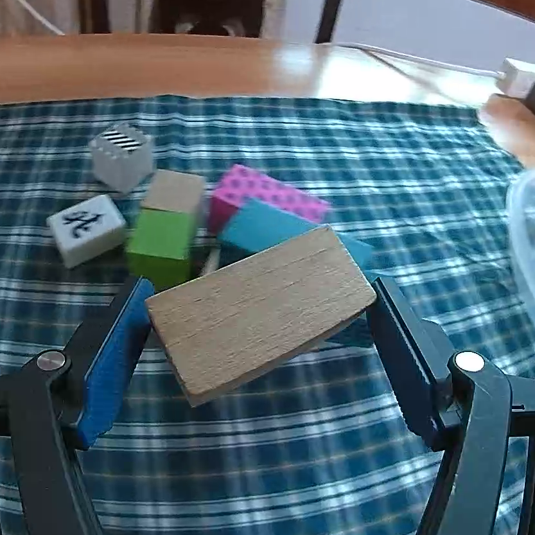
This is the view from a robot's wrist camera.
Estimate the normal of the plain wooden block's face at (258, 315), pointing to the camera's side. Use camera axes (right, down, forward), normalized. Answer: (0.17, -0.41, -0.90)
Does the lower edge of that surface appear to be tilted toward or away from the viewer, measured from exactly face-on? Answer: Toward the viewer.
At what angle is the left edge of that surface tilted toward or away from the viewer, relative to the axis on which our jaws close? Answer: Toward the viewer by 8 degrees.
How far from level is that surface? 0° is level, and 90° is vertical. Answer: 10 degrees.
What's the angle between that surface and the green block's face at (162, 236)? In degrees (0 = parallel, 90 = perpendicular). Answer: 9 degrees.
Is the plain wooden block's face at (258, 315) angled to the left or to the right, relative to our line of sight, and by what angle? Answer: To the right by 9 degrees.
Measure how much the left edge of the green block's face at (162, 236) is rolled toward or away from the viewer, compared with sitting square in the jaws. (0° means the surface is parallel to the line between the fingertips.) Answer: Toward the viewer by 5 degrees.
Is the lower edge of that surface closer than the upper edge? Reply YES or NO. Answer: YES
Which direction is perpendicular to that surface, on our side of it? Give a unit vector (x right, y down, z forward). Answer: (0.12, -0.55, -0.83)
